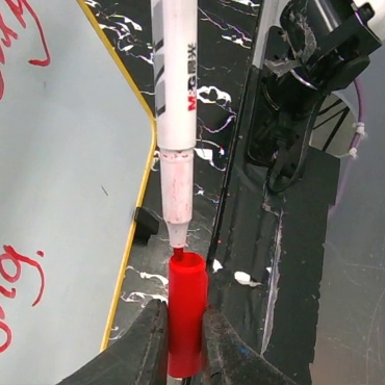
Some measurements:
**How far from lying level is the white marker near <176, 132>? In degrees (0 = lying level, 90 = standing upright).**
46 degrees.

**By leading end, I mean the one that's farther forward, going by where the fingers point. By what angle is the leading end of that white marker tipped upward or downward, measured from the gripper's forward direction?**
70 degrees upward.

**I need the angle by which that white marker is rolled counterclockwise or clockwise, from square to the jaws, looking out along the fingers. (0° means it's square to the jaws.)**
0 degrees.

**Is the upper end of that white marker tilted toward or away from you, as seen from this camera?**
Toward me.

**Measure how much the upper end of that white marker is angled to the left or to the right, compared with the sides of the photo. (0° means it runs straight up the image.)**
1 degree to the left.

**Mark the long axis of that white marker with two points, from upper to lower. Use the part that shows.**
<174, 0> and <178, 248>

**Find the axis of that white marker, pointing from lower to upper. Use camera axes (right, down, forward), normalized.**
[0.00, -0.92, -0.39]

